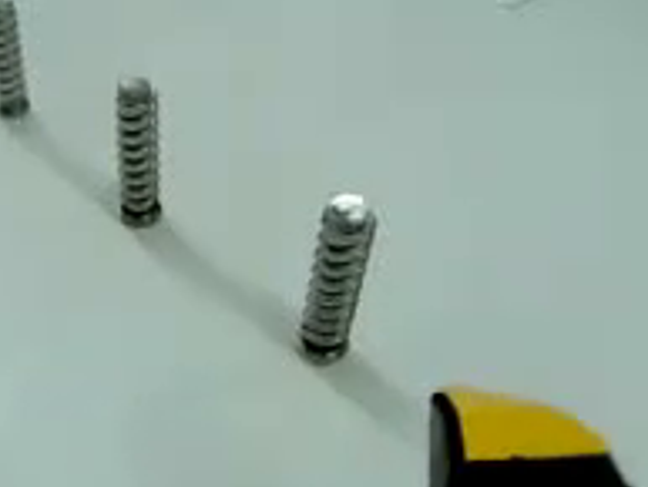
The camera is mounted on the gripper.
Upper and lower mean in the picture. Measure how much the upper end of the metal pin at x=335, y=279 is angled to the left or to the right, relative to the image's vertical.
To the right by 12°

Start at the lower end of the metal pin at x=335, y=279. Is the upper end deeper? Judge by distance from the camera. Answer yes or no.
No

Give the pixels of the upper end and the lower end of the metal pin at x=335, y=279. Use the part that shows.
x=353, y=195 and x=316, y=362

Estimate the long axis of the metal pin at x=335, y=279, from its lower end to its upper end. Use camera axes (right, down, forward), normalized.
(0.13, -0.74, -0.66)

